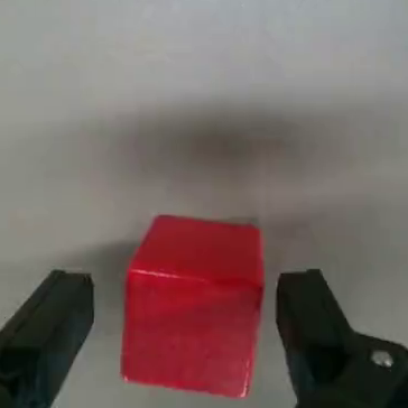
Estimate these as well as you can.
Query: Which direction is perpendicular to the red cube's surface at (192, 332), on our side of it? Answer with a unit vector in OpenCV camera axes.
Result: x=-0.08, y=0.31, z=-0.95
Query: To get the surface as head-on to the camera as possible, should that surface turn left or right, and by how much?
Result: Turn it 7 degrees right.
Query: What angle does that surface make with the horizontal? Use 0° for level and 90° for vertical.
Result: 1 degree.
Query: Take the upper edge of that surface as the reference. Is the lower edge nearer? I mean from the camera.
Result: No.
